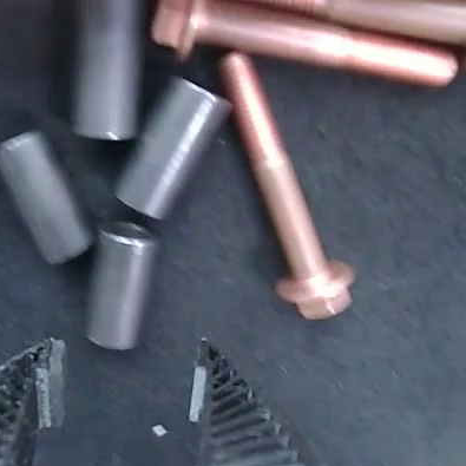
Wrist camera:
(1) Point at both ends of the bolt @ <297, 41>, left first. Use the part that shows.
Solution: <154, 21> and <458, 67>
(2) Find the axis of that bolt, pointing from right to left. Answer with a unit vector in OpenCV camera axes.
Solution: (-0.95, -0.15, -0.27)
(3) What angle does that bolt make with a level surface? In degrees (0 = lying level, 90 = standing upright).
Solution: 6°.
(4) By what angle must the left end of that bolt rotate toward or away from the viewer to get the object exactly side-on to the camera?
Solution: Turn it away from the viewer by 19°.
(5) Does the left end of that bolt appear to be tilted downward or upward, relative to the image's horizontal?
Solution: Upward.
